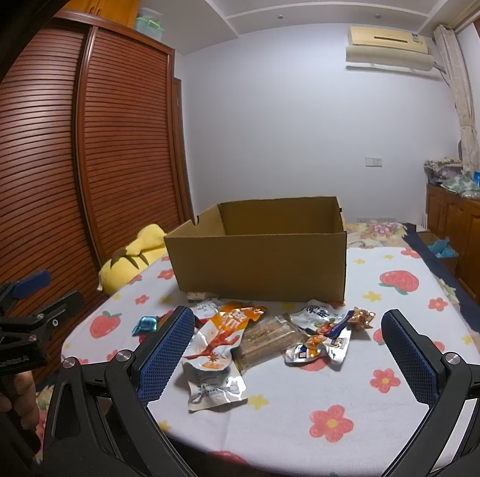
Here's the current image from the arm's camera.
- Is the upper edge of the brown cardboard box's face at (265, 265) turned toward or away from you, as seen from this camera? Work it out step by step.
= Normal (right, down, forward): x=-0.33, y=0.43, z=-0.84
Result: toward
